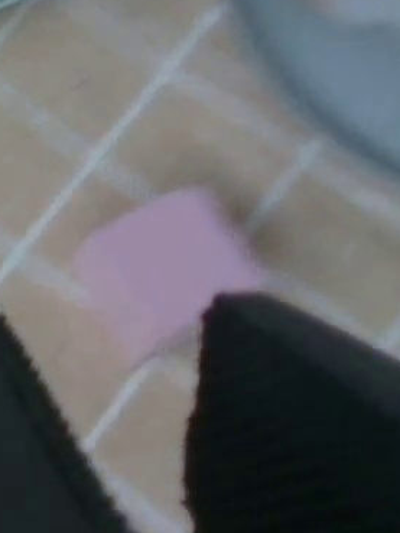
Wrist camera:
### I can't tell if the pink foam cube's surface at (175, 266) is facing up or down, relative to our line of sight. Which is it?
up

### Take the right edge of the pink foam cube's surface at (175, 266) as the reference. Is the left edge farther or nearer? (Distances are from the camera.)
nearer

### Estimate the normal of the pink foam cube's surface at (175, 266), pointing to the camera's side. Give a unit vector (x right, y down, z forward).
x=0.23, y=-0.30, z=-0.93

